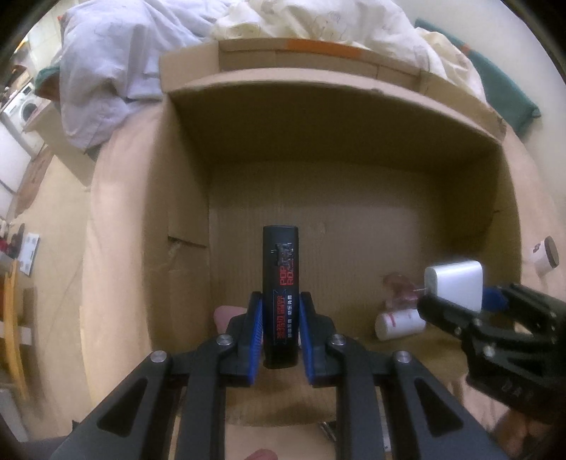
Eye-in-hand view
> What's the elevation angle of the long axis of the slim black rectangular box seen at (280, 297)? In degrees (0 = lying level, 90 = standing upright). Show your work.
Ends: upper (279, 225); lower (281, 369)
Axis, lower to upper (right, down, forward): [-0.01, -0.99, 0.17]
Up: [-0.01, -0.40, -0.92]
Result: 14°
